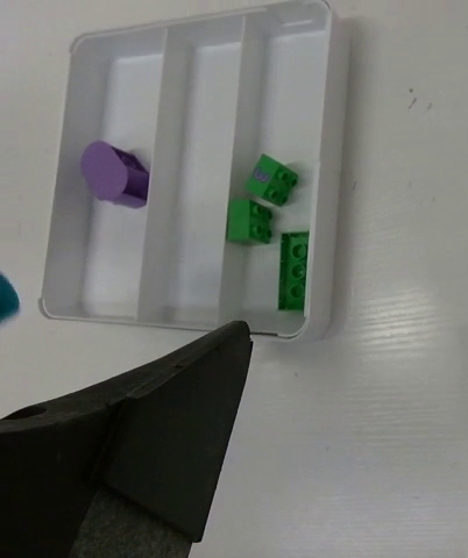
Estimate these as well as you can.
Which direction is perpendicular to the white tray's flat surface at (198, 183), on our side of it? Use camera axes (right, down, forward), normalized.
x=-0.56, y=-0.08, z=-0.82
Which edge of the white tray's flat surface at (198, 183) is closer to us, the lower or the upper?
The lower edge.
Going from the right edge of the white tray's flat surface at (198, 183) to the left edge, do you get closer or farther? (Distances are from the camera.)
Farther.
